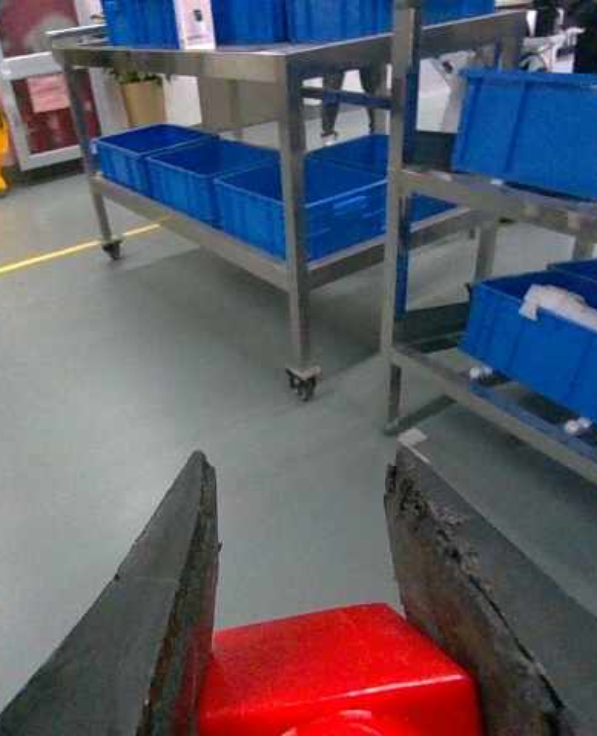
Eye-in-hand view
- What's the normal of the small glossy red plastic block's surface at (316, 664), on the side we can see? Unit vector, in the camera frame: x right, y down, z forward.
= x=-0.17, y=-0.98, z=-0.14
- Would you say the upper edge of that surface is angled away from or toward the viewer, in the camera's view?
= away
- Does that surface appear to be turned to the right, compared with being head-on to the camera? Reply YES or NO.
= NO
